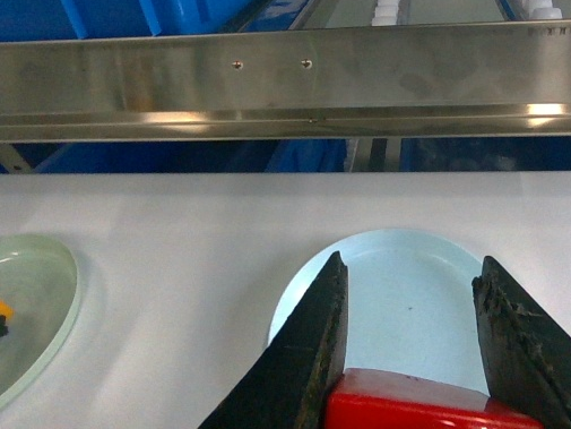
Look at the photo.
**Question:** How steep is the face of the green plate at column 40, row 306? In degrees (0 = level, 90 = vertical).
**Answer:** 3°.

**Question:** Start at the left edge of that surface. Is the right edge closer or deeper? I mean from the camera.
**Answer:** Closer.

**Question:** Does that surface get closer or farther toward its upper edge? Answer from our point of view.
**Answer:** Farther.

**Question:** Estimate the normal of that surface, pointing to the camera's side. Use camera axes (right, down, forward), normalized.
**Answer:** [-0.23, -0.60, -0.77]

